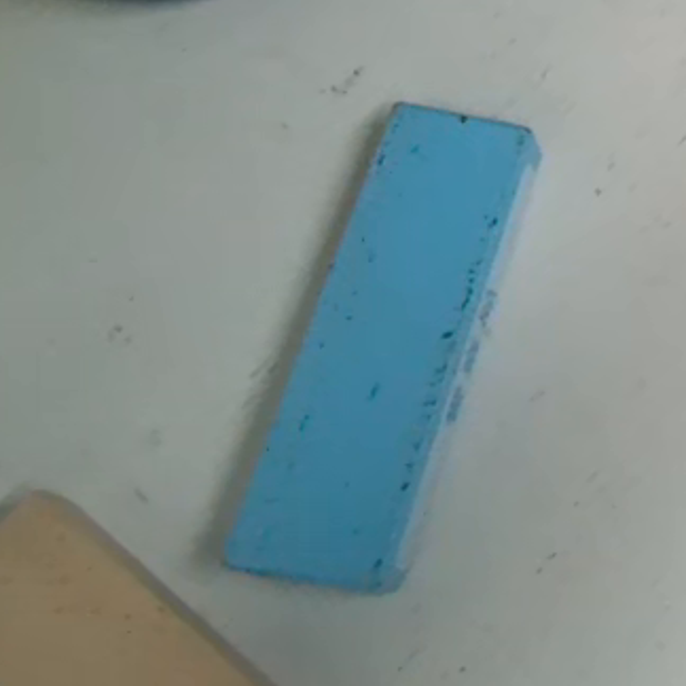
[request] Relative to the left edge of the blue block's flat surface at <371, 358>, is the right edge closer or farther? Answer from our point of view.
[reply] Closer.
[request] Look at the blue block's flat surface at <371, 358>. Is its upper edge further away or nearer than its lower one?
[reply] Further away.
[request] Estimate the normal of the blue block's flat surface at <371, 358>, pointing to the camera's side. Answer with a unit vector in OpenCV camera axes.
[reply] [-0.29, -0.24, -0.93]
